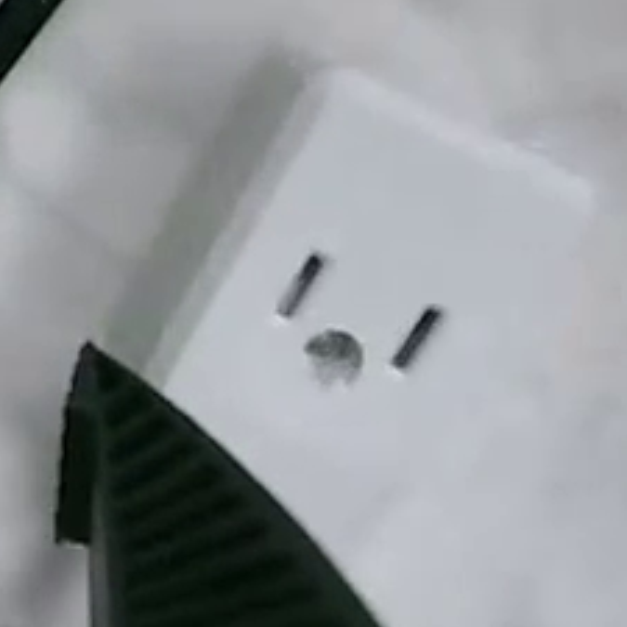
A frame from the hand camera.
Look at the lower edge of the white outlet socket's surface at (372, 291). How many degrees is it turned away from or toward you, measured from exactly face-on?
20 deg away from me

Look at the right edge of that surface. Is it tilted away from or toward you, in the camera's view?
away from me

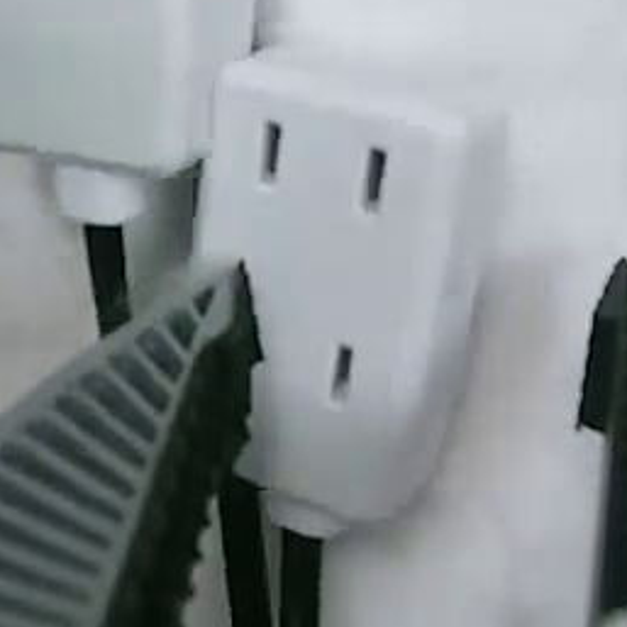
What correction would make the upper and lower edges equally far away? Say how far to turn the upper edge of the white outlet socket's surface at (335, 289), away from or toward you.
turn it 21 deg away from me

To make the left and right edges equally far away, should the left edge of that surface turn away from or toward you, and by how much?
turn it 21 deg toward me

